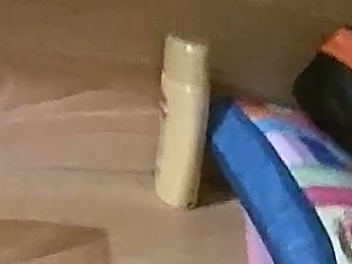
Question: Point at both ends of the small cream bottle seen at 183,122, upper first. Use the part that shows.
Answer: 187,36 and 175,208

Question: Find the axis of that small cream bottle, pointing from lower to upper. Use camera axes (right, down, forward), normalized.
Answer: (0.11, -0.93, -0.35)

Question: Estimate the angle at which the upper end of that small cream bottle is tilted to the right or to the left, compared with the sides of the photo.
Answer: to the right by 4°

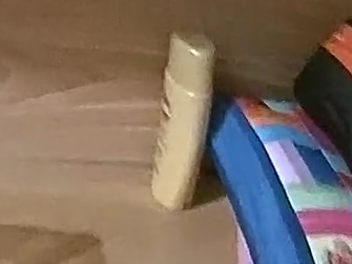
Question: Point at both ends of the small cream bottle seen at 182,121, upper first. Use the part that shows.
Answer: 191,33 and 168,208

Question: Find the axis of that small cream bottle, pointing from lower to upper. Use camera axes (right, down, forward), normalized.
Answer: (0.14, -0.88, -0.45)

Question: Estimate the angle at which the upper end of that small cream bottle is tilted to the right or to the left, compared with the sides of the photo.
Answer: to the right by 7°

